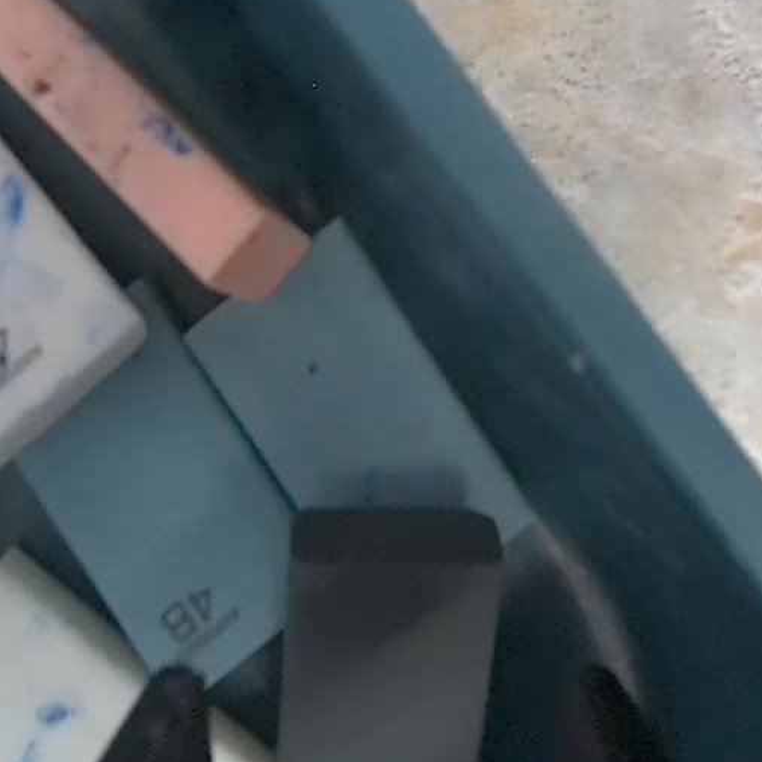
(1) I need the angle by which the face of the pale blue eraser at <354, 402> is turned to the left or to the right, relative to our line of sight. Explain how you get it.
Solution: Normal (right, down, forward): (0.05, 0.20, -0.98)
Result: 1 deg to the right.
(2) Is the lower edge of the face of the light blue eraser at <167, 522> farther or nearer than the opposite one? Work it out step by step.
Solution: Normal (right, down, forward): (0.08, 0.17, -0.98)
Result: Farther.
